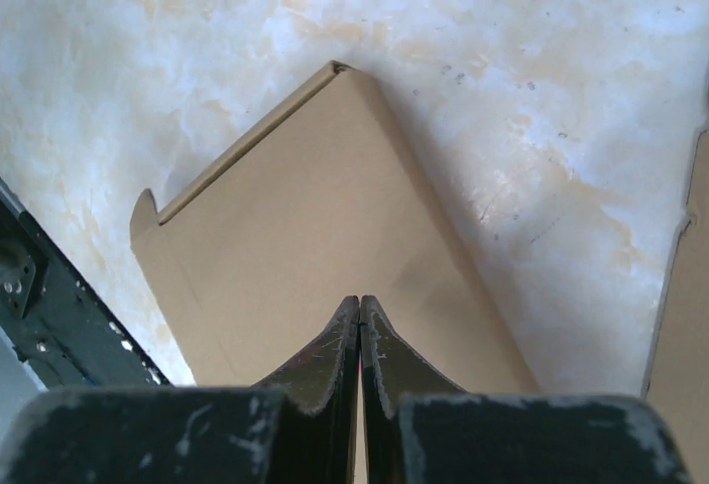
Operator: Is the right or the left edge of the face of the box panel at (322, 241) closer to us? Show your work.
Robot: Normal (right, down, forward): [-0.44, 0.18, -0.88]
Result: The right edge.
